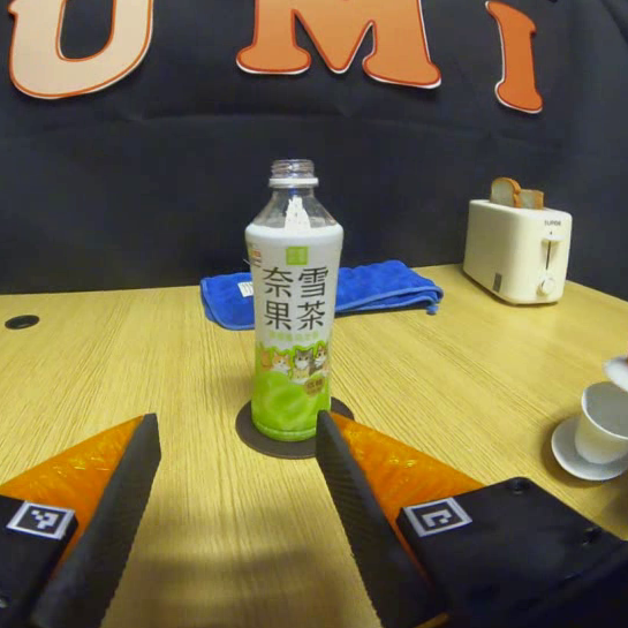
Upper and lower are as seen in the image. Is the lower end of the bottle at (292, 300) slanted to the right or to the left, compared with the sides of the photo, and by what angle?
Left by 1°
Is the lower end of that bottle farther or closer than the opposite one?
Farther
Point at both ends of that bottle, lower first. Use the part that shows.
(286, 440) and (291, 159)
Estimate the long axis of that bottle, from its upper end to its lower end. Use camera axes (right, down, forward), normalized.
x=-0.03, y=0.94, z=0.34
